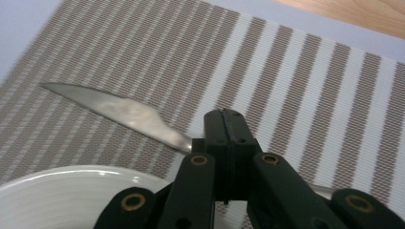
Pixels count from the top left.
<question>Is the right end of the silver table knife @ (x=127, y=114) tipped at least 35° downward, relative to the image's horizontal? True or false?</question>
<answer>false</answer>
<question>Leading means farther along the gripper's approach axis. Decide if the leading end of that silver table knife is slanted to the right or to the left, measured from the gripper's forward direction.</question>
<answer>to the left</answer>
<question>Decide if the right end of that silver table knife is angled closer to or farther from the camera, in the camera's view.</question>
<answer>closer to the camera</answer>
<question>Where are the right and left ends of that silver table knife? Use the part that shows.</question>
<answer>(x=194, y=144) and (x=44, y=78)</answer>
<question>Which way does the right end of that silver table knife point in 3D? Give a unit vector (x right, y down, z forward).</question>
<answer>(0.92, 0.38, -0.14)</answer>
